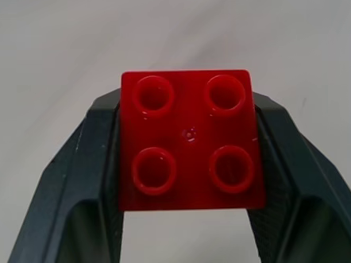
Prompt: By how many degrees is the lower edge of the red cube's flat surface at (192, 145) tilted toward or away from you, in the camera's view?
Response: 2° toward.

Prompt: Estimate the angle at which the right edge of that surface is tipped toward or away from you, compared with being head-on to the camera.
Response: 3° away.

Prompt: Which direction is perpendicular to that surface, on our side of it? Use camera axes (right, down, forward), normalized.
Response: x=0.00, y=-0.08, z=-1.00

